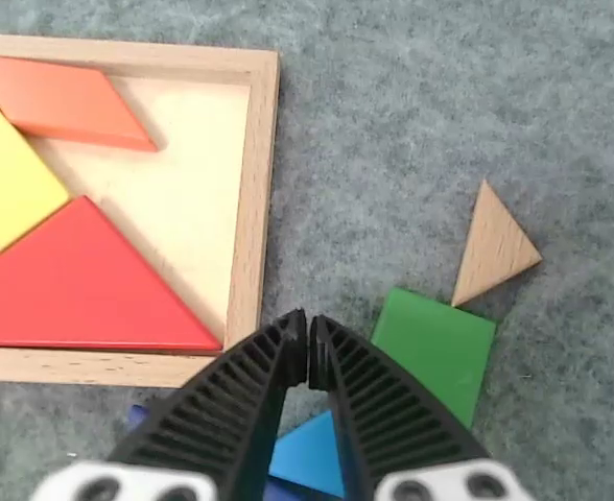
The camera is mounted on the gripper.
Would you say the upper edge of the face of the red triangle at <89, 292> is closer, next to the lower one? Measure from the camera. No
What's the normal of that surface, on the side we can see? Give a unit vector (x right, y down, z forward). [0.02, -0.27, -0.96]
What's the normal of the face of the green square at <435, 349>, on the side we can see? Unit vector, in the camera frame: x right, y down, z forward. [-0.05, -0.32, -0.94]
